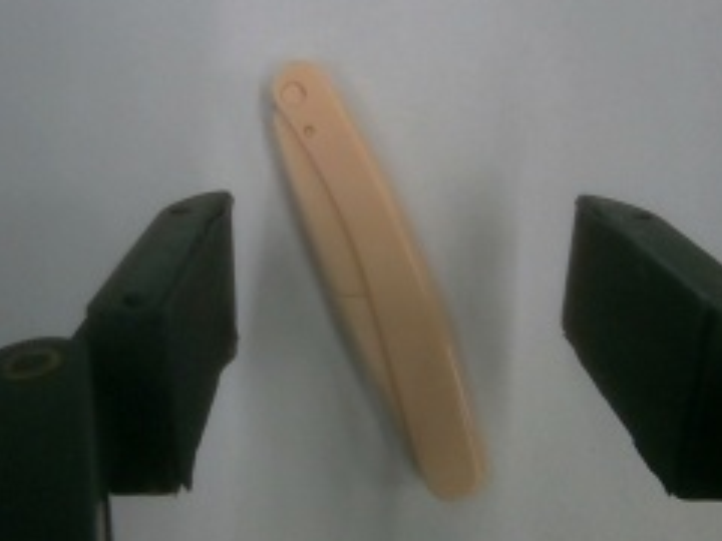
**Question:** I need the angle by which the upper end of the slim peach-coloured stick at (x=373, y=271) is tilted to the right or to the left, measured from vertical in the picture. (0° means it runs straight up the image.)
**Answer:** 23° left.

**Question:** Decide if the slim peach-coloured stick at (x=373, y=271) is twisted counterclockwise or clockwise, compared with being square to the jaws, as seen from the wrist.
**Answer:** CCW.

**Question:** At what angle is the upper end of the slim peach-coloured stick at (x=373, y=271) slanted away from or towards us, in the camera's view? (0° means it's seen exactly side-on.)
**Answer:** 1° towards.

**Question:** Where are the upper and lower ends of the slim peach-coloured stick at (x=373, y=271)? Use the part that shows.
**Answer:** (x=285, y=64) and (x=467, y=494)

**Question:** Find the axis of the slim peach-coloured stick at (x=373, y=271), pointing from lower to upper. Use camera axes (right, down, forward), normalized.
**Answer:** x=-0.39, y=-0.92, z=-0.01

